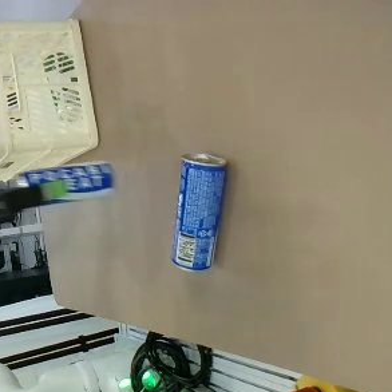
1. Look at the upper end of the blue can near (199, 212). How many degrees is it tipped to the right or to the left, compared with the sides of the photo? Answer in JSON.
{"direction": "right", "degrees": 8}
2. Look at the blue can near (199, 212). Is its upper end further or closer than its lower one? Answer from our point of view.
closer
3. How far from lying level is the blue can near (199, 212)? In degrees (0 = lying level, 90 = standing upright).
1°
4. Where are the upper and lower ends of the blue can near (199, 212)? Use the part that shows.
(206, 153) and (191, 270)
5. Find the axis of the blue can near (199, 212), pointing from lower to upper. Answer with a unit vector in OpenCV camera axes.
x=0.13, y=-0.95, z=-0.28
